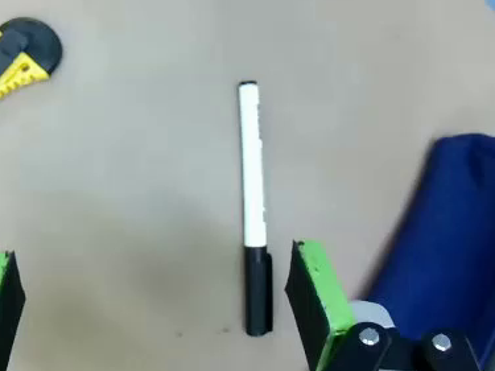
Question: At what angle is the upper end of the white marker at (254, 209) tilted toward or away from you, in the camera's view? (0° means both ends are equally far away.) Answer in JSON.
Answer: {"direction": "toward", "degrees": 4}

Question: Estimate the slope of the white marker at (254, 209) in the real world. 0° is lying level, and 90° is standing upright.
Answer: 0°.

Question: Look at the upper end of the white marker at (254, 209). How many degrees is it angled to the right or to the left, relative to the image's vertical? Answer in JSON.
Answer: {"direction": "left", "degrees": 3}

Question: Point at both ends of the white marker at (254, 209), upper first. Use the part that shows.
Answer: (245, 82) and (257, 336)

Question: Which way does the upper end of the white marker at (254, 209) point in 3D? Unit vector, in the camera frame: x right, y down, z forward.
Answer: [-0.06, -1.00, -0.02]

